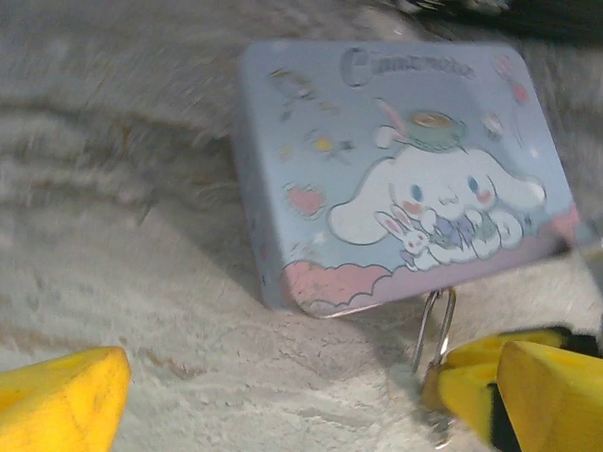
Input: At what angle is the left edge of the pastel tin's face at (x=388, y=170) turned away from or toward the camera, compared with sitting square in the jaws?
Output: 17 deg toward
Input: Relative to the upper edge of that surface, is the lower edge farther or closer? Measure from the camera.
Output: closer
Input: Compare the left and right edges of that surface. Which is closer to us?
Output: left
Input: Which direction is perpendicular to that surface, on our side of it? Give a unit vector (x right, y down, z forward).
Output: x=0.27, y=-0.21, z=-0.94
